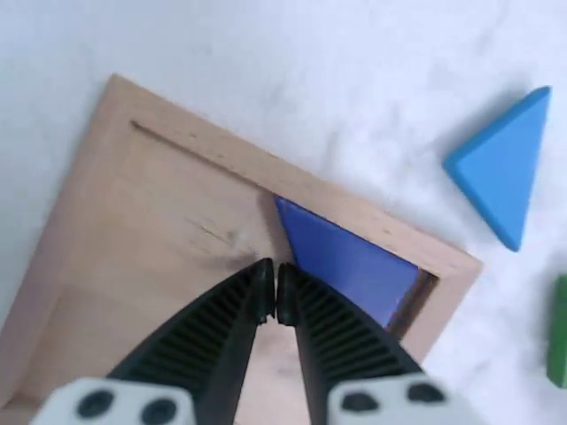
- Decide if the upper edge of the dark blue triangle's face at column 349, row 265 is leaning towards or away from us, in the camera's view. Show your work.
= Normal (right, down, forward): x=-0.07, y=0.26, z=-0.96
Result: Towards.
